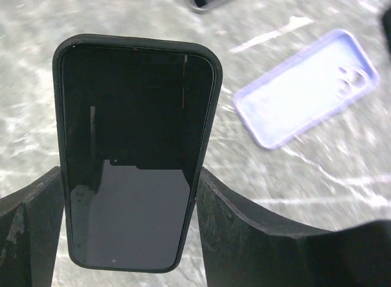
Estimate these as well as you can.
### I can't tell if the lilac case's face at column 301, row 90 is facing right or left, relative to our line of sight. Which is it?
Right

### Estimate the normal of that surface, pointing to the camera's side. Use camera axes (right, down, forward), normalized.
[0.15, 0.04, -0.99]

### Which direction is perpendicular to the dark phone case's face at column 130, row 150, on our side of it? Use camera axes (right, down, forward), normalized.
[0.18, 0.46, -0.87]

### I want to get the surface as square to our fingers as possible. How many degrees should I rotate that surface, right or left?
0°

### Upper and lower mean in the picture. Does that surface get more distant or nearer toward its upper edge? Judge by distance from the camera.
Nearer

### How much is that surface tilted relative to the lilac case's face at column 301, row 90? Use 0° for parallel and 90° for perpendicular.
25°

